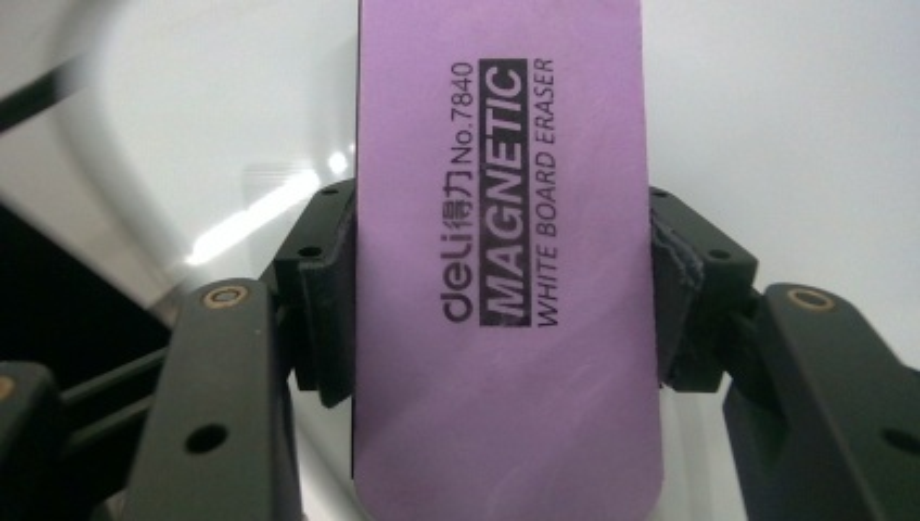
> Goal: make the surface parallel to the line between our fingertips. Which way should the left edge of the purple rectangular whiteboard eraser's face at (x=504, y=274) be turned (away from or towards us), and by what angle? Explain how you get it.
Normal (right, down, forward): x=0.01, y=-0.09, z=-1.00
Line between the fingertips: x=1.00, y=0.00, z=0.00
Result: 0 degrees.
